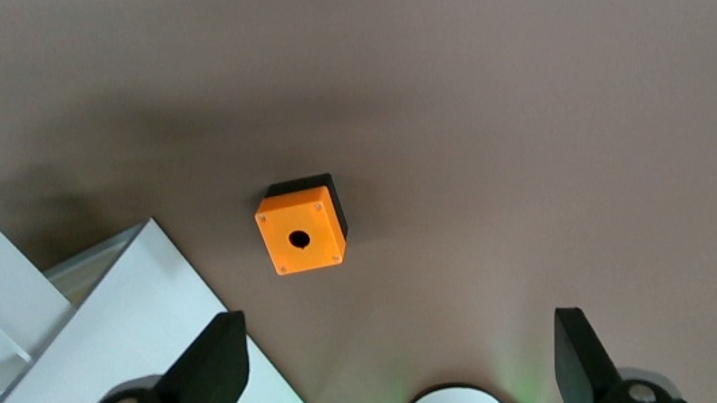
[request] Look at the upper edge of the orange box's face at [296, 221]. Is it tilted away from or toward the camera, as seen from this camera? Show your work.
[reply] Normal (right, down, forward): x=-0.07, y=0.49, z=-0.87
Result: toward
